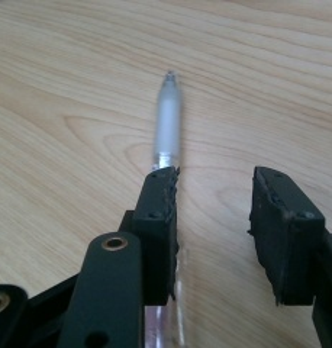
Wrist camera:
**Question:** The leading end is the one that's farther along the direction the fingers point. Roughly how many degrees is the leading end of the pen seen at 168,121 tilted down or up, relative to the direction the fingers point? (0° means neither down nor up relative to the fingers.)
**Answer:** 45° up

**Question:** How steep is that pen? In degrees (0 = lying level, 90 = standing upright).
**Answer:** 2°

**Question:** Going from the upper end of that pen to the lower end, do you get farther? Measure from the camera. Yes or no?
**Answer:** No

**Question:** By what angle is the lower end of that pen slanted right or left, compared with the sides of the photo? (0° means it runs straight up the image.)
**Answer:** 3° left

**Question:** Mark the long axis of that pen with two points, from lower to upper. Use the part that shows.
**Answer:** 166,169 and 170,71

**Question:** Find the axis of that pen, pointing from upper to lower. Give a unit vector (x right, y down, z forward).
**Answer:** (-0.04, 0.89, -0.45)

